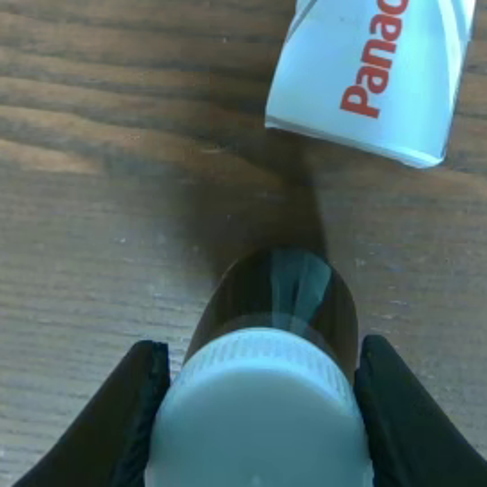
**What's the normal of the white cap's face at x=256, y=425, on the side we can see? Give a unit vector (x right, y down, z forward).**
[-0.04, 0.06, -1.00]

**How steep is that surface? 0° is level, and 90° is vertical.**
3°

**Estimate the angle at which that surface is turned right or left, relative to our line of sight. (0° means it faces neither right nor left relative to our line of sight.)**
1° left

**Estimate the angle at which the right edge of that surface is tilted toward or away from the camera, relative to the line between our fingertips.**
3° toward

